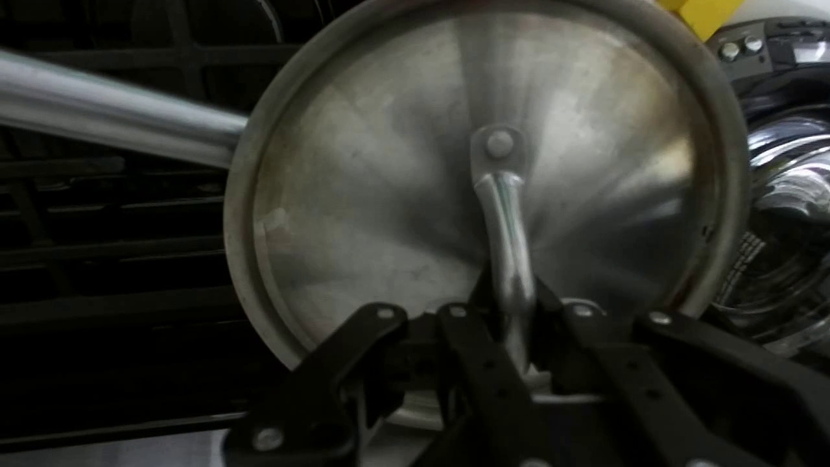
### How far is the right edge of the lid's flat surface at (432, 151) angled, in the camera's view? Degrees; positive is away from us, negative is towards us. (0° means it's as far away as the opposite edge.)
0

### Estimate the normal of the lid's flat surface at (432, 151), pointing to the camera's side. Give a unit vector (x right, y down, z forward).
x=-0.03, y=0.27, z=-0.96

